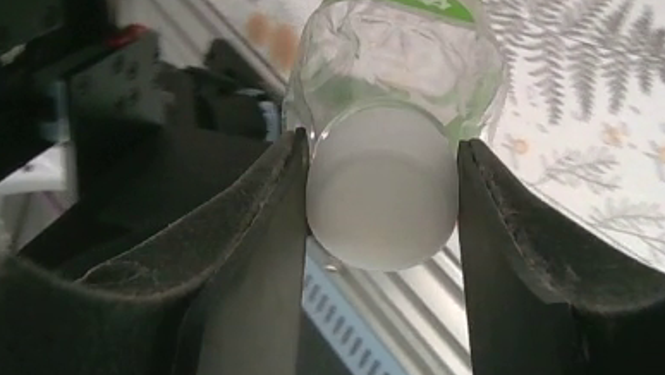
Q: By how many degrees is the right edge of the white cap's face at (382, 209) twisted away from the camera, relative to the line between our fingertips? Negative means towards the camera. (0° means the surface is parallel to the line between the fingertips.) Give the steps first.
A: Normal (right, down, forward): [-0.04, 0.39, -0.92]
Line between the fingertips: [1.00, 0.01, -0.09]
Result: 3
